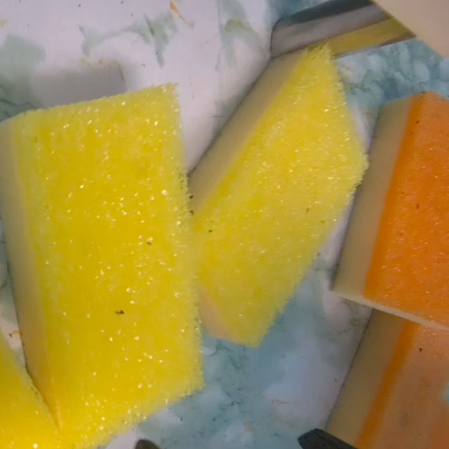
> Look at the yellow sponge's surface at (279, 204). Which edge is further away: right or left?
right
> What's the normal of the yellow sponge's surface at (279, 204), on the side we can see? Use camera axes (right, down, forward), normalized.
[0.84, 0.07, -0.54]
